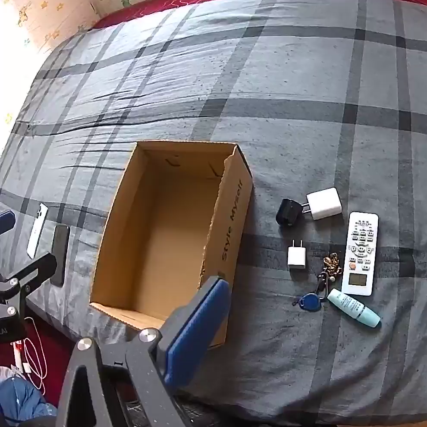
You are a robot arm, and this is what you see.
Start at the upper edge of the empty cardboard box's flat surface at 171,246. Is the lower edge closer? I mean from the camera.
Yes.
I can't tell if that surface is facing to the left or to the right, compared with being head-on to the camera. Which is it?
Left.
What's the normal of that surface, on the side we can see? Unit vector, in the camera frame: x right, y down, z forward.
(-0.37, -0.34, -0.86)
